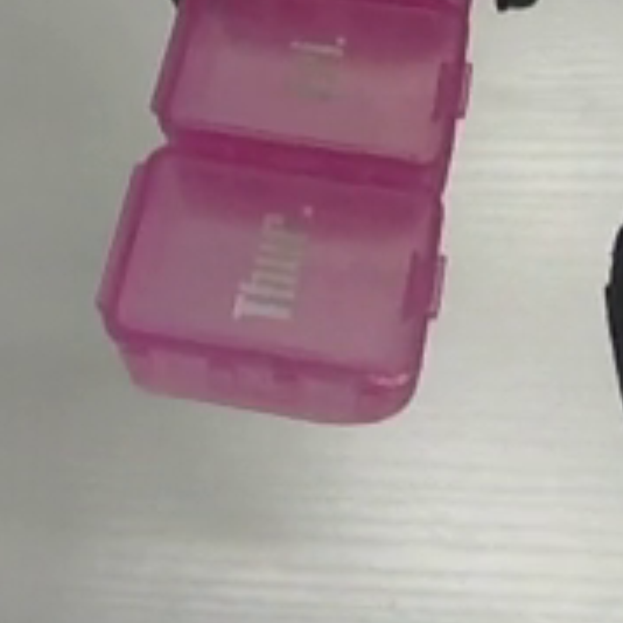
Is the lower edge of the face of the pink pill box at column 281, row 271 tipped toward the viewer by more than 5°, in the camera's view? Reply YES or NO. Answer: YES
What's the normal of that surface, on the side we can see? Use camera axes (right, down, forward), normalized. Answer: [0.00, -0.43, -0.91]
